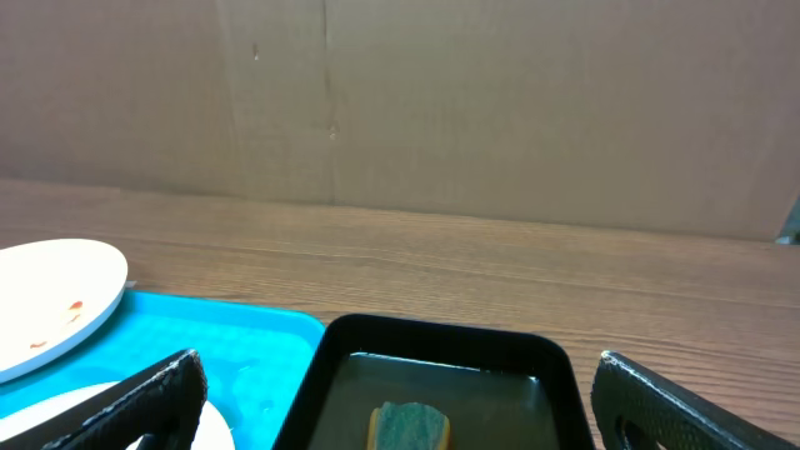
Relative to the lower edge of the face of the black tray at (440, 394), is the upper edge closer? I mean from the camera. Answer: No
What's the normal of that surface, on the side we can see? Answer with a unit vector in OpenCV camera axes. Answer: [0.04, -0.90, -0.44]
